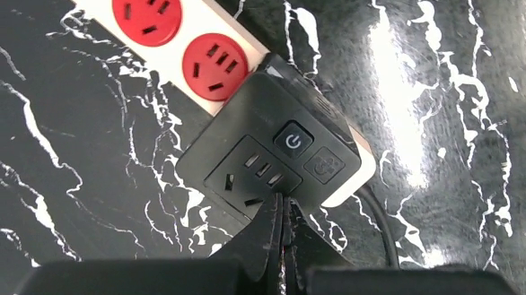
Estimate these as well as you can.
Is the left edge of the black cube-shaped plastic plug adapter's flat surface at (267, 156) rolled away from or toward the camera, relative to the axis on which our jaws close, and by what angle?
toward the camera by 1°
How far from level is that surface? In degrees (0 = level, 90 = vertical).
3°
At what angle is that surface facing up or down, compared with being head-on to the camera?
down by 21°
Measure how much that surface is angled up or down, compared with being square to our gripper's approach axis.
up by 29°
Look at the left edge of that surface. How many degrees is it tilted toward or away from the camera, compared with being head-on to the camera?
away from the camera by 3°
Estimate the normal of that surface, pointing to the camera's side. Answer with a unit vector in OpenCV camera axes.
[-0.05, 0.33, -0.94]
